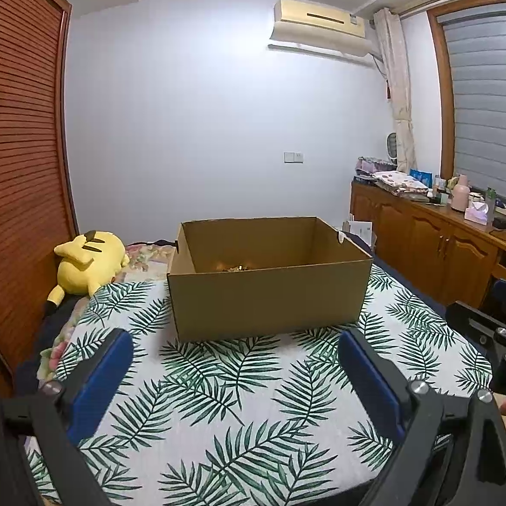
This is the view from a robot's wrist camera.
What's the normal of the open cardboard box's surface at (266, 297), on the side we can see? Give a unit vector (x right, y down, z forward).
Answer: (0.18, 0.43, -0.88)
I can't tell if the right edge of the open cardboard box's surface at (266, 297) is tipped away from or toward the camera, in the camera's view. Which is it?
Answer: away from the camera
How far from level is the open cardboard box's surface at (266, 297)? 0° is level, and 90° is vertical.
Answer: 87°
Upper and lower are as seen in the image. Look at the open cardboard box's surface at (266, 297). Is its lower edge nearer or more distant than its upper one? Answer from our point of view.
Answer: more distant
